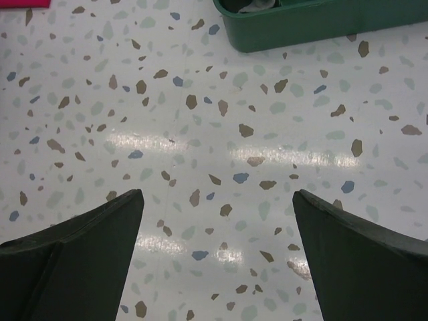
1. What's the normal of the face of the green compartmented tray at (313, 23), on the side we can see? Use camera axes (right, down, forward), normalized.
x=0.13, y=0.99, z=-0.04
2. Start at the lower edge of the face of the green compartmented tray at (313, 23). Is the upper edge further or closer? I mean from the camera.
Closer
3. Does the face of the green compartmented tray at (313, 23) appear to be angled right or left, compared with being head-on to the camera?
Right
